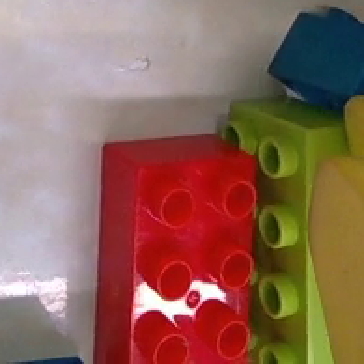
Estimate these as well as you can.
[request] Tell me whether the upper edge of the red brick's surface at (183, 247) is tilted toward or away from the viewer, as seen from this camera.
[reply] Toward.
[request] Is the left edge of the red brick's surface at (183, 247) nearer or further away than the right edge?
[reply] Nearer.
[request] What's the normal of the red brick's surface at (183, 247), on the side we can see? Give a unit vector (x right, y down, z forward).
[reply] (0.47, 0.32, -0.83)
